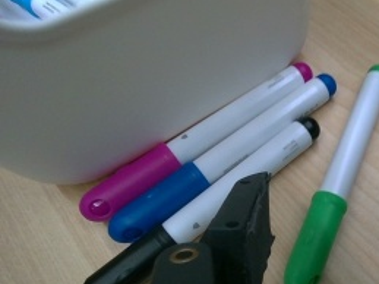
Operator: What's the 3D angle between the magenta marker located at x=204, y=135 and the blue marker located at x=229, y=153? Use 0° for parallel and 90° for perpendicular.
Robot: 1°
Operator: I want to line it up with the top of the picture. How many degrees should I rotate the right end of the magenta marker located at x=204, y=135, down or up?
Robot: turn it down by 33°
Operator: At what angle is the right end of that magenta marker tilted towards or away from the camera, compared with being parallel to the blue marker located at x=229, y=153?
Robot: towards the camera by 1°
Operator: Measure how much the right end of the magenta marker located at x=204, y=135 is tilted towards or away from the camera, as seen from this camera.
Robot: away from the camera by 8°
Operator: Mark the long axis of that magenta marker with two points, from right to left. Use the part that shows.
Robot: x=309, y=67 and x=82, y=214
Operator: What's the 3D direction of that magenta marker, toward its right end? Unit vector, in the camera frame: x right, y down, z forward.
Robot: (0.82, -0.57, 0.07)
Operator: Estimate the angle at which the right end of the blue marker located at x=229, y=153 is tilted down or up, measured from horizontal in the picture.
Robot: up by 36°
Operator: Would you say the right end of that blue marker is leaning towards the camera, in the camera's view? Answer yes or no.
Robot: no
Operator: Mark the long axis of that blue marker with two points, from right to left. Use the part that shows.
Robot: x=333, y=79 and x=112, y=237
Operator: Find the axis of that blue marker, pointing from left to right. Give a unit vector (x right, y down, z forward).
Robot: (0.81, -0.58, 0.09)
